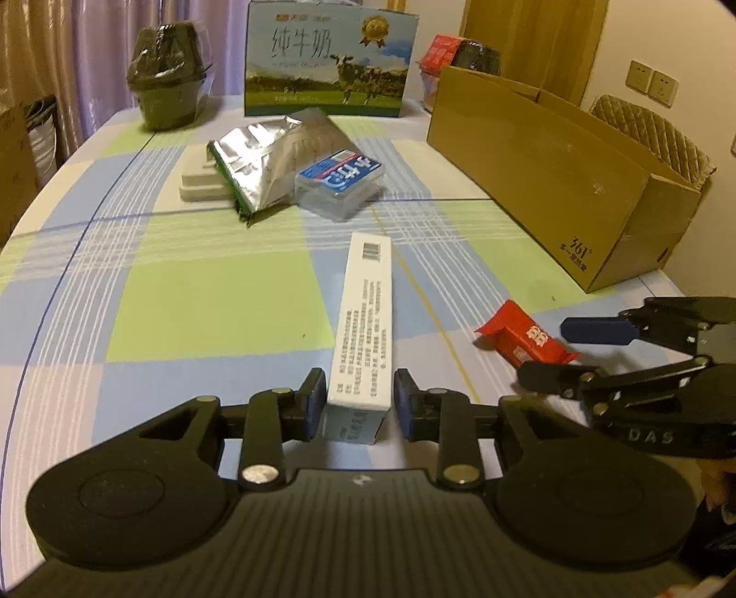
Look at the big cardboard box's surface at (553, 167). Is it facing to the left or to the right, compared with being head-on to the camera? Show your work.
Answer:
Normal (right, down, forward): (-0.93, 0.18, -0.32)
Result: To the left
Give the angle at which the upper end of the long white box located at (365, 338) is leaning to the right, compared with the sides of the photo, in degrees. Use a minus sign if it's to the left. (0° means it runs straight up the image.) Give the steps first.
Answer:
Ends: upper (370, 233); lower (358, 443)
Result: 3
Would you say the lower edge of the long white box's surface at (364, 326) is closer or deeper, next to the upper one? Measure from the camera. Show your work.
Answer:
Normal (right, down, forward): (0.13, -0.73, -0.67)
Result: Closer
